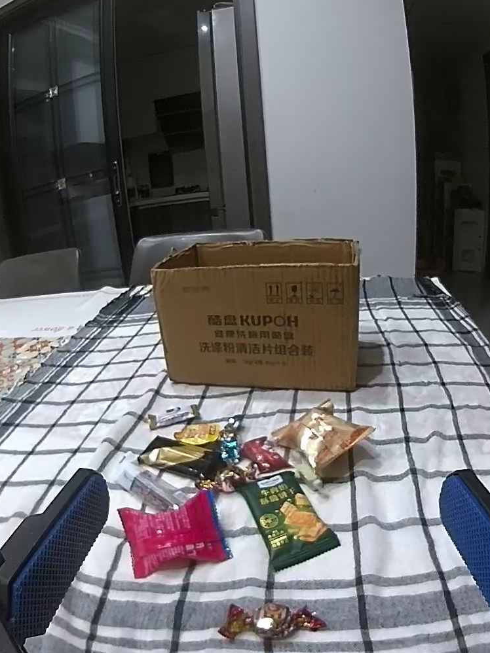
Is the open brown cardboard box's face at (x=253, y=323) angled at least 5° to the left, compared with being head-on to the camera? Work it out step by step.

Normal (right, down, forward): x=-0.26, y=0.41, z=-0.88
Result: Yes.

